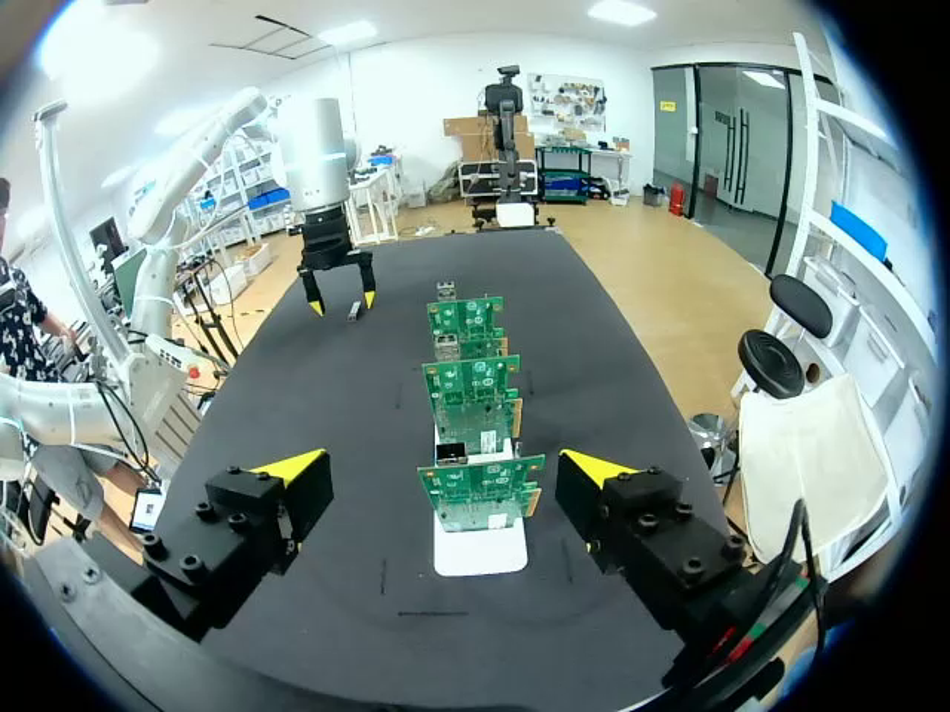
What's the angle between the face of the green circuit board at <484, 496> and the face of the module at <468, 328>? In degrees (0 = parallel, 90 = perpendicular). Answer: 4 degrees
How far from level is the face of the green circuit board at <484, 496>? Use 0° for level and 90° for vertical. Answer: 88 degrees
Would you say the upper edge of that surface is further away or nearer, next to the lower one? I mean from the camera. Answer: nearer
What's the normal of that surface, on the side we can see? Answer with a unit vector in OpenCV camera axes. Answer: (0.06, 0.69, -0.73)
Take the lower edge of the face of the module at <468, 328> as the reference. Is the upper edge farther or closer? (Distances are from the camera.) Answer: closer
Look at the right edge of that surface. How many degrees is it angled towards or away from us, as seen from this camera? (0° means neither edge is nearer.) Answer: 5 degrees away from us
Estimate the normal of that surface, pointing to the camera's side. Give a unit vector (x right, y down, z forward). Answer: (0.08, 0.63, -0.77)
